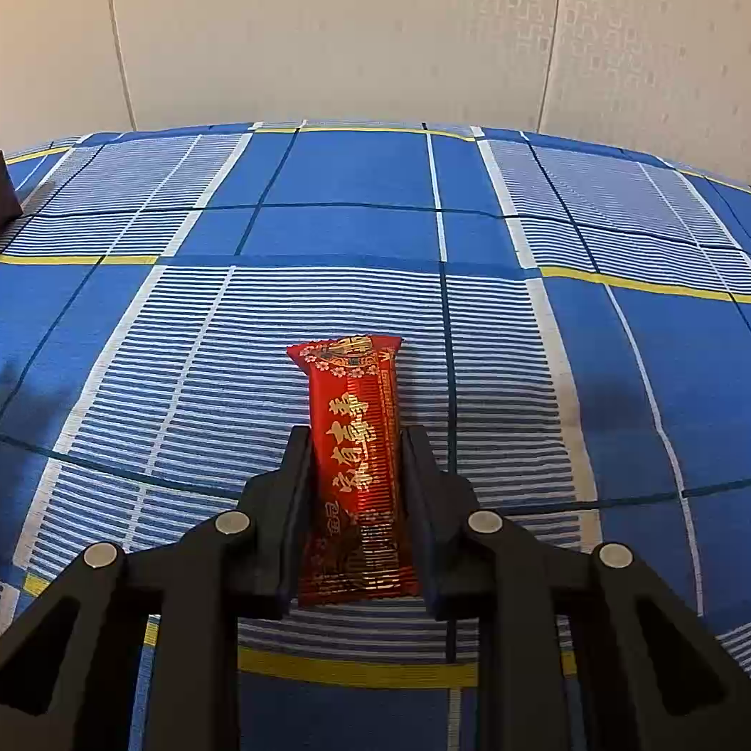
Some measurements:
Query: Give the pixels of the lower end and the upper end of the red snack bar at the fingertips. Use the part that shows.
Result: [365, 605] and [347, 334]
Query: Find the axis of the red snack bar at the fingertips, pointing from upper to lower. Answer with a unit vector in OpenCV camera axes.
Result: x=0.08, y=0.90, z=-0.43
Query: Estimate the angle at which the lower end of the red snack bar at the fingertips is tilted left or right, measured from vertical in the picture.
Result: right by 4 degrees
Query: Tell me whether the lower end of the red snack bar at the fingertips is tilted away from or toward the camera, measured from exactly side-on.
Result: toward
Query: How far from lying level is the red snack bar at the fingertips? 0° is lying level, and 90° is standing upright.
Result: 12 degrees
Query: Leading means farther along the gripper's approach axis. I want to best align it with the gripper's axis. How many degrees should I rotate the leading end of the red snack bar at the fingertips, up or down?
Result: turn it down by 43 degrees
